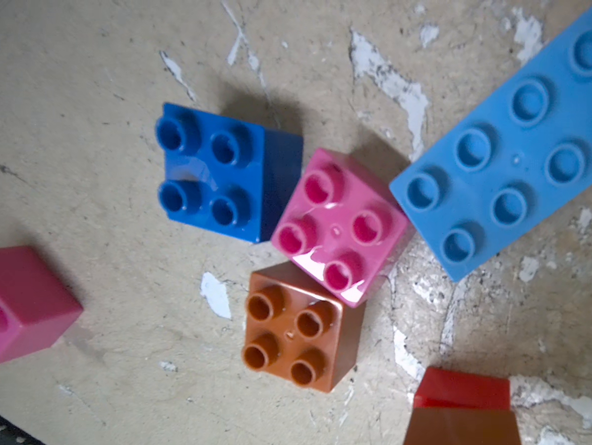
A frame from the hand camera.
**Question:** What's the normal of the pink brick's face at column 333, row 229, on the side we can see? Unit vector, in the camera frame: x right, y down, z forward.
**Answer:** x=-0.53, y=0.09, z=-0.84

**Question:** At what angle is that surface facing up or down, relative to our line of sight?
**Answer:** down by 6 degrees

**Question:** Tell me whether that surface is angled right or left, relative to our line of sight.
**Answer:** left

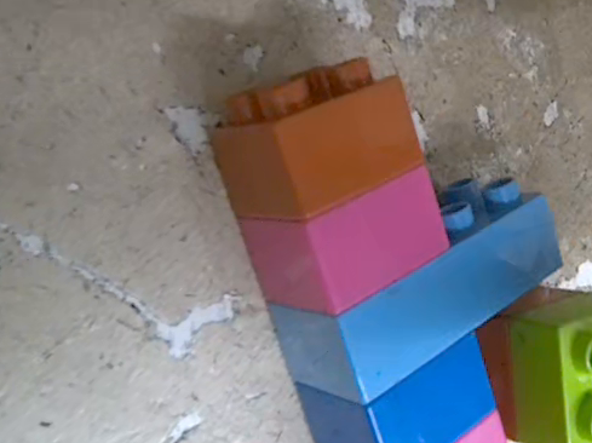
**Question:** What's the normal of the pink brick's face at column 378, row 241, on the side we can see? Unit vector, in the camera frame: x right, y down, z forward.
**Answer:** x=0.46, y=0.04, z=-0.89

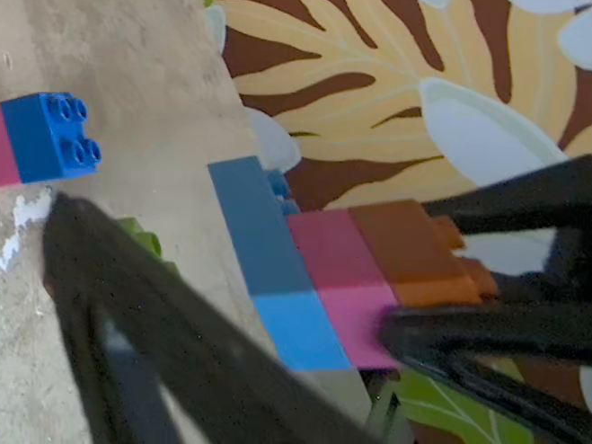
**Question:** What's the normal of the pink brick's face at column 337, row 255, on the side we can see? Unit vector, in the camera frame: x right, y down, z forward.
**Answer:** x=-0.22, y=-0.69, z=-0.69

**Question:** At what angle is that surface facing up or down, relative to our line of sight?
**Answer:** up by 43 degrees

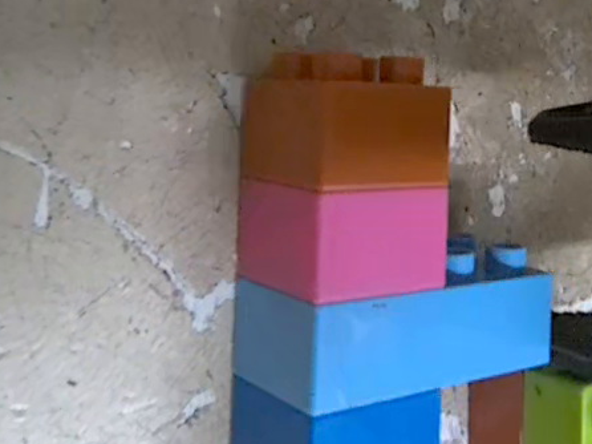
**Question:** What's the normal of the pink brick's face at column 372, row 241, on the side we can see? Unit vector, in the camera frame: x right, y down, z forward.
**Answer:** x=0.48, y=0.12, z=-0.87

